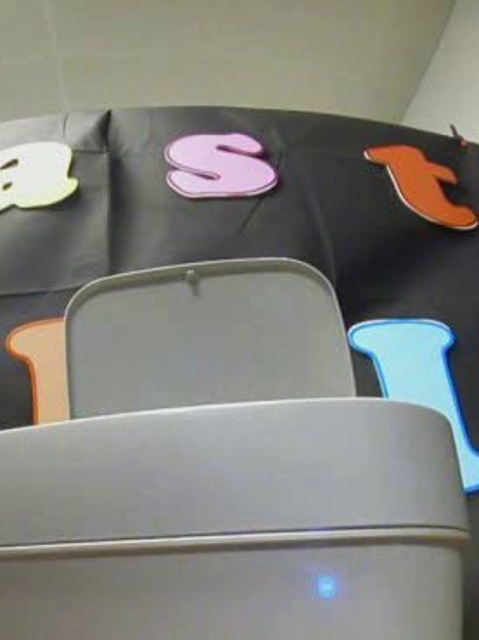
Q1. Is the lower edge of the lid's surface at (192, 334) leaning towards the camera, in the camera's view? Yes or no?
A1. Yes.

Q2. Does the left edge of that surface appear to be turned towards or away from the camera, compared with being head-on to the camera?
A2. Away.

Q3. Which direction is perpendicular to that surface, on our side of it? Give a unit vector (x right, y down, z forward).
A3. (-0.10, -0.36, -0.93)

